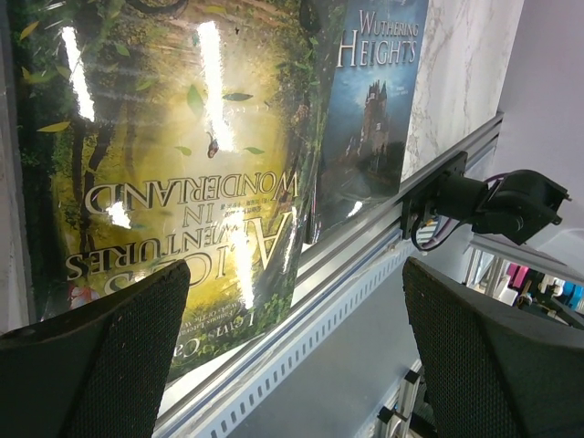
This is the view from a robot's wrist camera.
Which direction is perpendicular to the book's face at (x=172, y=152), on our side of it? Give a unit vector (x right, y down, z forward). (0.74, 0.33, -0.59)
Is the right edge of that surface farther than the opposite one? yes
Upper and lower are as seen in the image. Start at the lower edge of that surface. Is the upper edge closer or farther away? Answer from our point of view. closer
